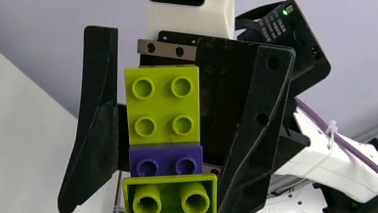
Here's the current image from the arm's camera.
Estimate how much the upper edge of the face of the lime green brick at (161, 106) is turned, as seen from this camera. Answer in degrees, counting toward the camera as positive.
5
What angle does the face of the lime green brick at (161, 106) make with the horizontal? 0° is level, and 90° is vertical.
71 degrees
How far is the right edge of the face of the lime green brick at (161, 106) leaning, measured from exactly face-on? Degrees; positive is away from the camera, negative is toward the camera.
0
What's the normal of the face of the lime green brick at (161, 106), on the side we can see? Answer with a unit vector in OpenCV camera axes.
[0.08, 0.09, -0.99]
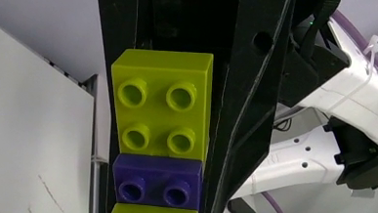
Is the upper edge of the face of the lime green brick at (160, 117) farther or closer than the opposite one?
Closer
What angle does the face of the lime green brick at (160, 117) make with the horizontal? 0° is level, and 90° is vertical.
89 degrees
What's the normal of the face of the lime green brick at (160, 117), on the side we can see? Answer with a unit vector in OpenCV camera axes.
[-0.18, 0.34, -0.92]
